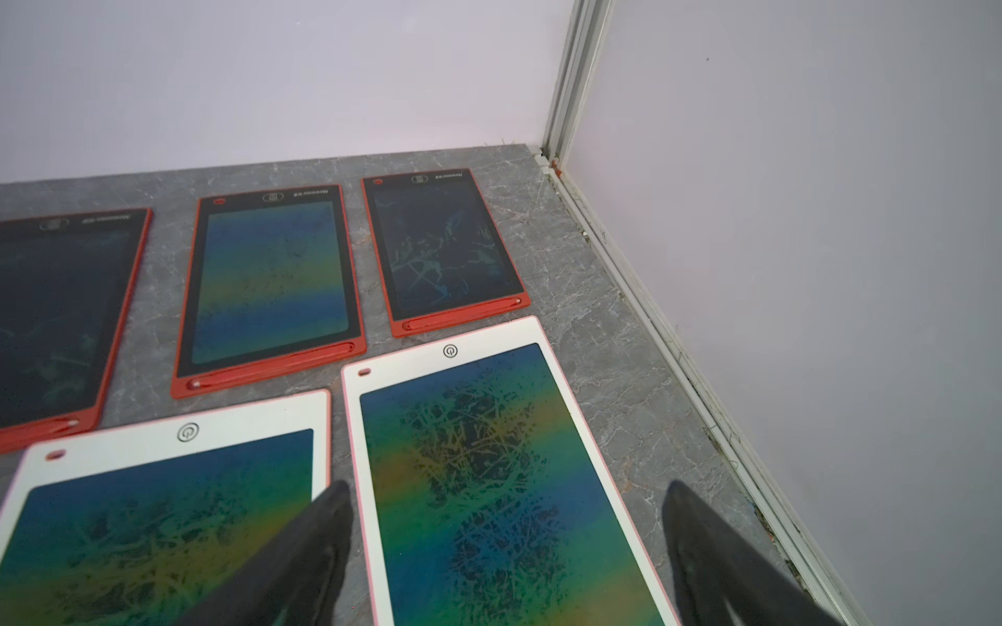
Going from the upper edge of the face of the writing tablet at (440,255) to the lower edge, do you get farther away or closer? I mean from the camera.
closer
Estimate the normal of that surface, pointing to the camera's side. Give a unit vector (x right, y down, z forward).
[0.15, -0.58, -0.80]
